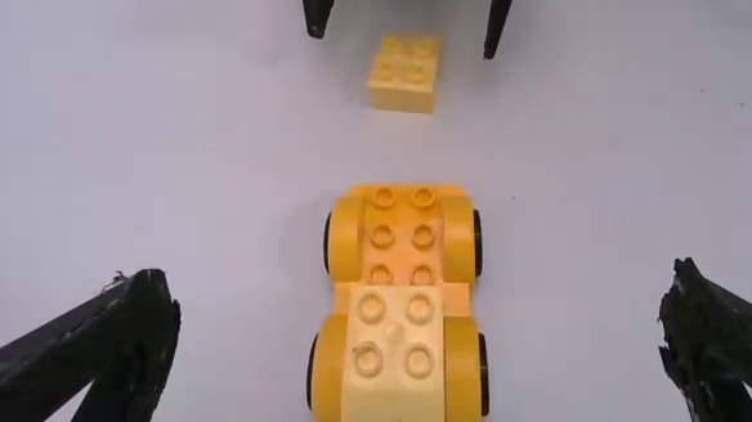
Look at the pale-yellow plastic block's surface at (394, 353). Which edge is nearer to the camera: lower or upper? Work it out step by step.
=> Normal (right, down, forward): [-0.10, -0.41, -0.91]
Result: lower
